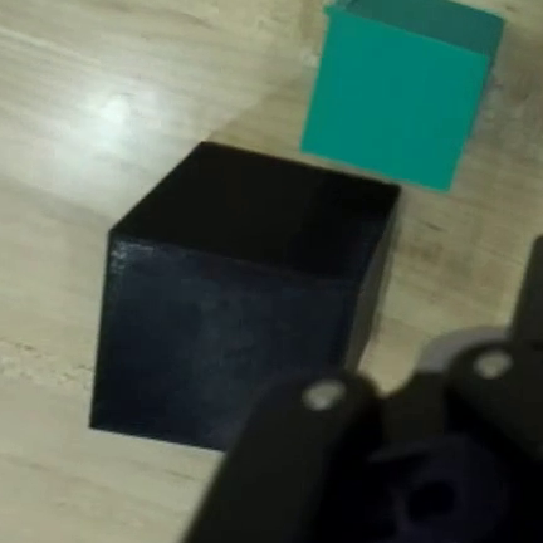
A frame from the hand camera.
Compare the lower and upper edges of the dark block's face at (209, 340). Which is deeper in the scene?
The lower edge
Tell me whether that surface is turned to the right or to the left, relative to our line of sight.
To the left
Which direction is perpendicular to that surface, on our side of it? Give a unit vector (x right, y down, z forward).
[-0.25, 0.48, -0.84]
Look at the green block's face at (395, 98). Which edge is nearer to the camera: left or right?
The right edge
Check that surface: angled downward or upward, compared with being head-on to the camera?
Downward
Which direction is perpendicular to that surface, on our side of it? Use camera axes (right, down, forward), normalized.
[-0.31, 0.47, -0.83]
